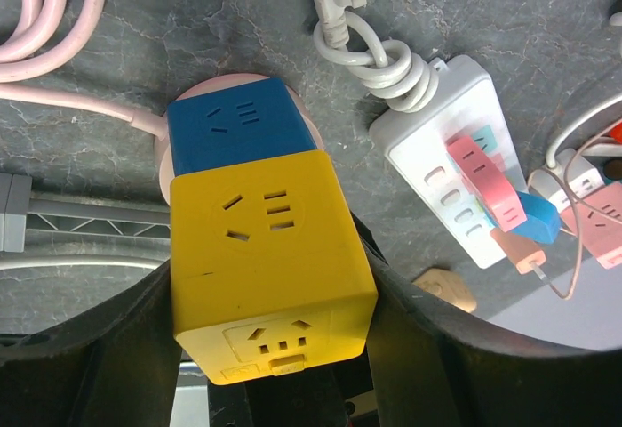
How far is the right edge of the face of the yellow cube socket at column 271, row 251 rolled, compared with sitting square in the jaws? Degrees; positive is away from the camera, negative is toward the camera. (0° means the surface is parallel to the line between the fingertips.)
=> -3
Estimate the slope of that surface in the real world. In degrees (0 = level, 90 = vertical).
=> 83°
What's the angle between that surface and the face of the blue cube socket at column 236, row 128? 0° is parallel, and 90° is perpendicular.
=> 5°
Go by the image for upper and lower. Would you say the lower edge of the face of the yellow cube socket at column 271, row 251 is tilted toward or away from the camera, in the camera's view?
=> toward
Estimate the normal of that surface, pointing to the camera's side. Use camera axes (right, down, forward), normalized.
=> x=0.01, y=-0.53, z=-0.85
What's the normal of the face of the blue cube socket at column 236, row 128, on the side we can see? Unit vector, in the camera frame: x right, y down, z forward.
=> x=0.00, y=-0.60, z=-0.80
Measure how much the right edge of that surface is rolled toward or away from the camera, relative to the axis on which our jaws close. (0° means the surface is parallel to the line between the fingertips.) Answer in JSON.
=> {"direction": "toward", "degrees": 3}
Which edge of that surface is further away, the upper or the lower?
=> upper
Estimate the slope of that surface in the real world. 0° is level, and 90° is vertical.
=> 88°
